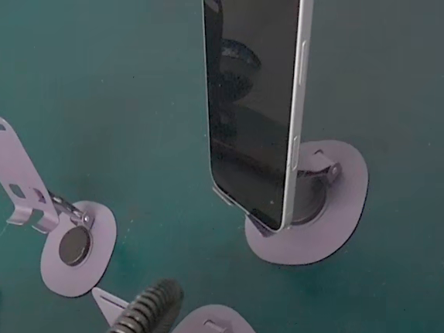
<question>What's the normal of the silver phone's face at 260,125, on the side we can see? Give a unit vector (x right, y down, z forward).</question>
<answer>x=-0.76, y=0.40, z=-0.51</answer>
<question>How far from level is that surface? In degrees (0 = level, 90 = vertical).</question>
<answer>61 deg.</answer>
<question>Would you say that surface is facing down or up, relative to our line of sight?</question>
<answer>Down.</answer>
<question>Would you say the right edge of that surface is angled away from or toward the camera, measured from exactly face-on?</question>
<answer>Toward.</answer>
